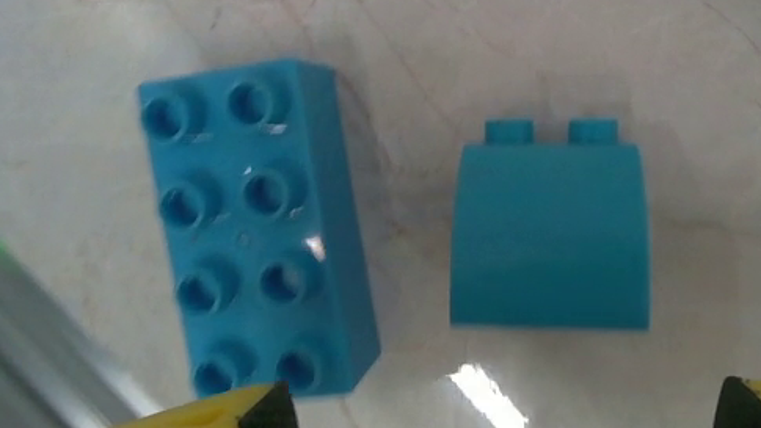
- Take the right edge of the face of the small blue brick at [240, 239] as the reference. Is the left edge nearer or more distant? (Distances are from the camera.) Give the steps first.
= Normal (right, down, forward): x=-0.26, y=0.16, z=-0.95
Result: more distant
